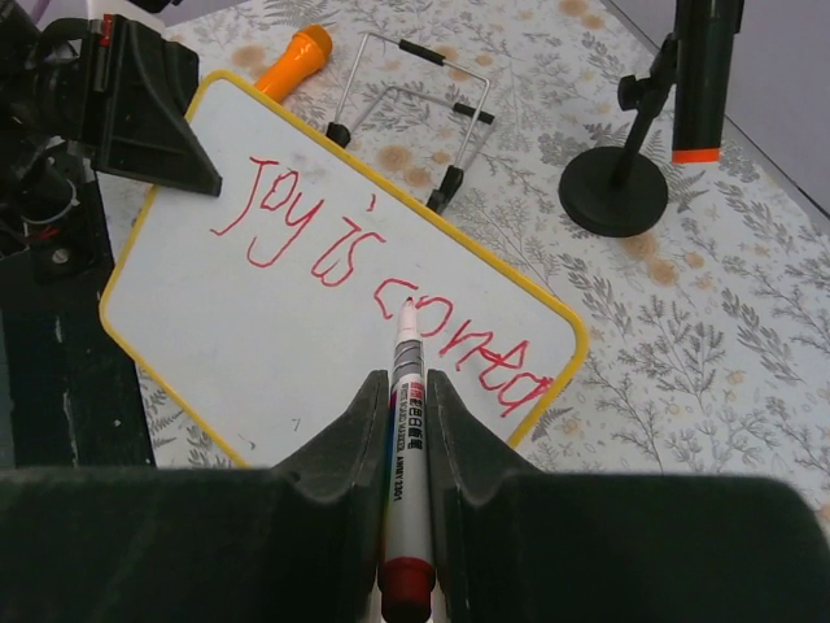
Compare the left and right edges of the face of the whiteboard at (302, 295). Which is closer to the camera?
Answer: Right.
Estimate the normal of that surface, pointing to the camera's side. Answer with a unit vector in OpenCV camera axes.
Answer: (-0.35, 0.01, -0.94)
